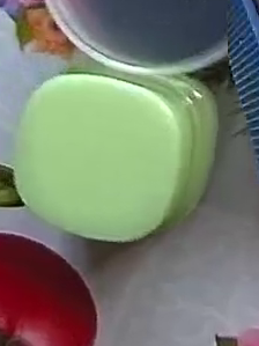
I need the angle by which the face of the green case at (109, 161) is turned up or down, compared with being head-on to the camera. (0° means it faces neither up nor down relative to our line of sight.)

10° down

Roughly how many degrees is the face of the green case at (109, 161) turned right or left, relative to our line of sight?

17° left

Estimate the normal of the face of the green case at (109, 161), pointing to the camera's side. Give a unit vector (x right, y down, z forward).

x=-0.27, y=0.19, z=-0.94

